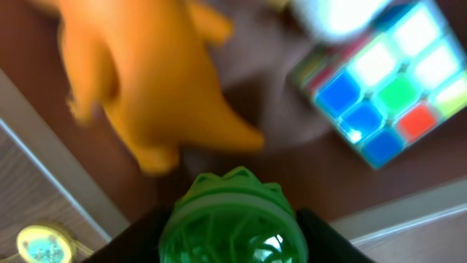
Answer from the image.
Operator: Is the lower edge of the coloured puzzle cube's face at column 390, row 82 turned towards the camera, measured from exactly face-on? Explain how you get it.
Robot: Normal (right, down, forward): (-0.05, 0.36, -0.93)
Result: No.
